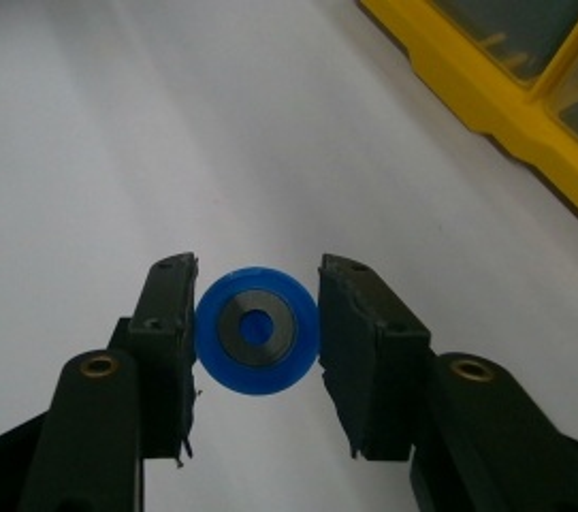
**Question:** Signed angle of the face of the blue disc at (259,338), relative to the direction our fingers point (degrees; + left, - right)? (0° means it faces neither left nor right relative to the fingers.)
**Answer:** 5

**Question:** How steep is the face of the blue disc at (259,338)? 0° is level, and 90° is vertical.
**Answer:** 14°.

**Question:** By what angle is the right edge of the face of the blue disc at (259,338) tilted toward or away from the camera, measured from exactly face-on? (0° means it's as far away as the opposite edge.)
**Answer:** 2° away.

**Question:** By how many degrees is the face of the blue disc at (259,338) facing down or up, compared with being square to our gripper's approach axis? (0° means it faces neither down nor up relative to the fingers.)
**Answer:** 28° up.

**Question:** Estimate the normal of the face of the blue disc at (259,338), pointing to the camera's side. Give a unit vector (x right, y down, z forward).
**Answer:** x=0.09, y=-0.18, z=-0.98

